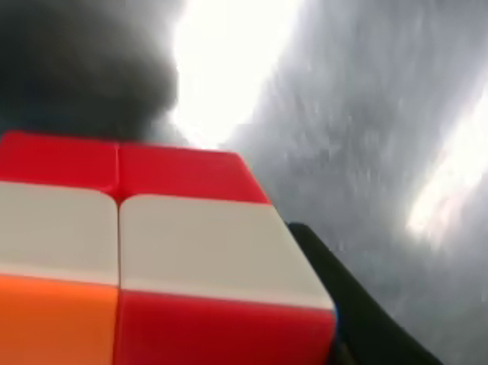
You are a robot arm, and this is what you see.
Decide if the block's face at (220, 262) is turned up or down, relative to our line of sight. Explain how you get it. Normal (right, down, forward): x=0.18, y=-0.87, z=-0.45
Result: up
